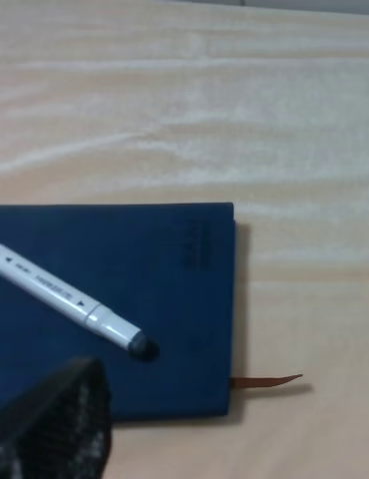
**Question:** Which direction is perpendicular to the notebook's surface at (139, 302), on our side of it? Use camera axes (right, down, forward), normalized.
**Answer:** x=-0.11, y=-0.60, z=-0.79

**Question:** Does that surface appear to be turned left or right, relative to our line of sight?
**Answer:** left

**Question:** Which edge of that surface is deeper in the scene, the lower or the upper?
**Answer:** upper

